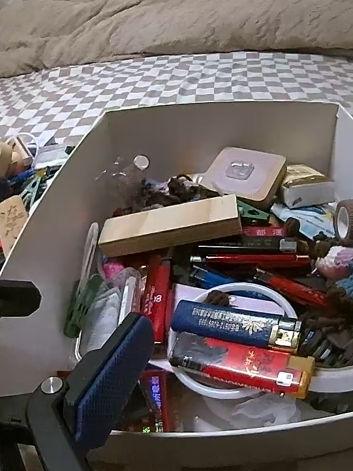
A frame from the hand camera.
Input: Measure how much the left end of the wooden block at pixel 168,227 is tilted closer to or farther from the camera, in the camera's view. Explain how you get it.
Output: Ends: left 97,242; right 239,213
Axis, right to left (right, down, forward): (-0.95, 0.19, 0.24)
Result: 16° farther
